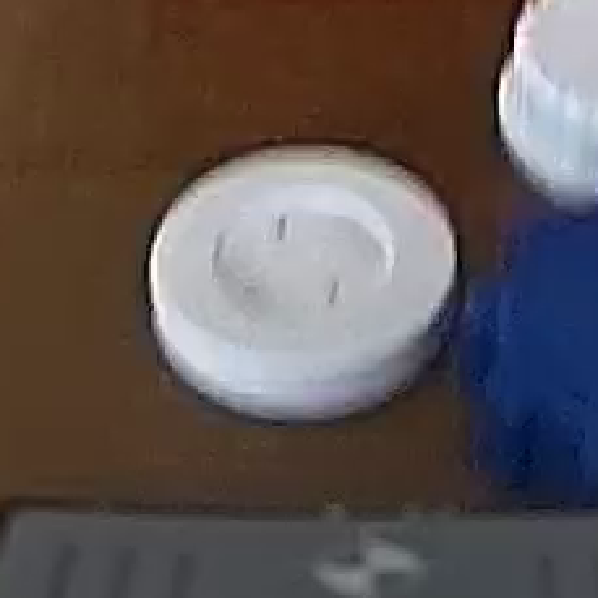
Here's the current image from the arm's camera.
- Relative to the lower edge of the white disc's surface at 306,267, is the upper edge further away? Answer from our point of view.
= yep
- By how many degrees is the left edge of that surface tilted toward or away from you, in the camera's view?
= away by 2°
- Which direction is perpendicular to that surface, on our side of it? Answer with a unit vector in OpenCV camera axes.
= x=-0.03, y=-0.64, z=-0.77
